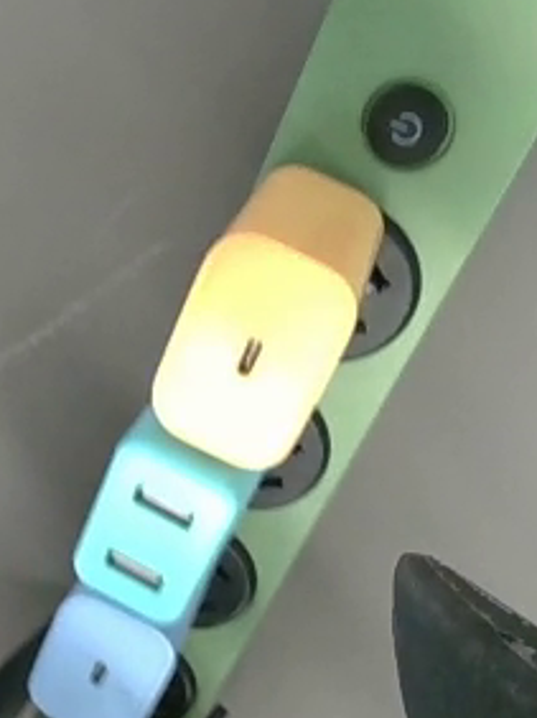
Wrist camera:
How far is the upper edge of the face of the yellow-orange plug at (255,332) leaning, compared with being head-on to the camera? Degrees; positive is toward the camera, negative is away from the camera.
24

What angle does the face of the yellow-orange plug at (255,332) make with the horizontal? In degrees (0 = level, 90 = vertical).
1 degree

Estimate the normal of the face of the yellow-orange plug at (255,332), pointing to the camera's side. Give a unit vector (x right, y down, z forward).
[-0.21, 0.41, -0.89]

